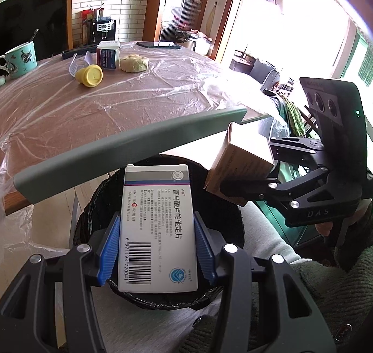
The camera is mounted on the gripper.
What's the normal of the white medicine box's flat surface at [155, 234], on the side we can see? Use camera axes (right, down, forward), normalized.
x=0.13, y=-0.52, z=-0.84
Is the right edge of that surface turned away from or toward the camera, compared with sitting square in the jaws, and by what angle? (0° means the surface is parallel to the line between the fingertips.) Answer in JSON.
{"direction": "toward", "degrees": 2}
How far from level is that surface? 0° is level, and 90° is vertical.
9°.
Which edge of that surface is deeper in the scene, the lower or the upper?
Upper.
